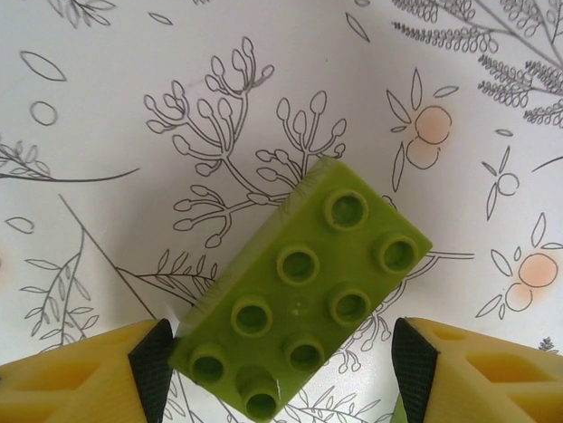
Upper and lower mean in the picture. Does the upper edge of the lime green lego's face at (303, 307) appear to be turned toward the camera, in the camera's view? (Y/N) Y
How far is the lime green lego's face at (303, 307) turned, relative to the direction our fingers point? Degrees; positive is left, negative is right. -3
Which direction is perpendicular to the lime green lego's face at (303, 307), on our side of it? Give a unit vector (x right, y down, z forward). (0.06, 0.24, -0.97)
